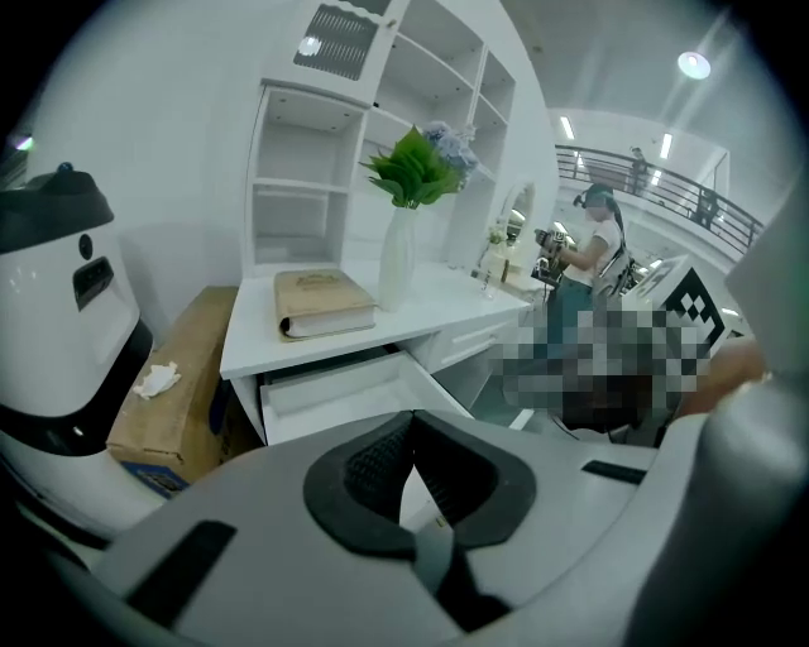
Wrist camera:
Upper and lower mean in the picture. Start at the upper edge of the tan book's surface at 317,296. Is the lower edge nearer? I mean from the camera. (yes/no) yes
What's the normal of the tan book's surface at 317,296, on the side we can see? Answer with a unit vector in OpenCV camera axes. (0.17, -0.85, -0.49)
